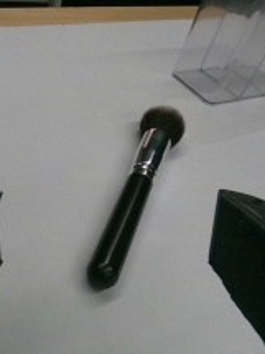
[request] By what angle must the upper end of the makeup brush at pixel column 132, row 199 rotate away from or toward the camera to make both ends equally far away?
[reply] turn it 50° toward the camera
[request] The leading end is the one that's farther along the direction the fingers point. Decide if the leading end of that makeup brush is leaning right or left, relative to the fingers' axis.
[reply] right
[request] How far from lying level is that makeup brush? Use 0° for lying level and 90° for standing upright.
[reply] 2°
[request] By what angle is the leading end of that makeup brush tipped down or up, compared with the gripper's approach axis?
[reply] 27° up
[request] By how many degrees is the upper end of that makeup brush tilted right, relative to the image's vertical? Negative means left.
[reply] 21
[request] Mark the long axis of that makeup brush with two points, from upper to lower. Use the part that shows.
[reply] column 168, row 106 and column 97, row 289
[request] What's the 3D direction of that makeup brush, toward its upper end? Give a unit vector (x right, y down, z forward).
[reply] [0.25, -0.61, 0.75]
